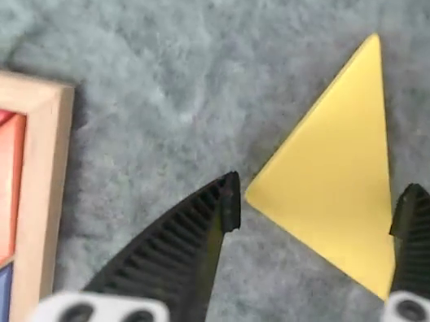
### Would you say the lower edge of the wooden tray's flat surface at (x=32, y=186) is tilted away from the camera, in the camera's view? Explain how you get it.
Normal (right, down, forward): [-0.09, 0.28, -0.96]
Result: yes

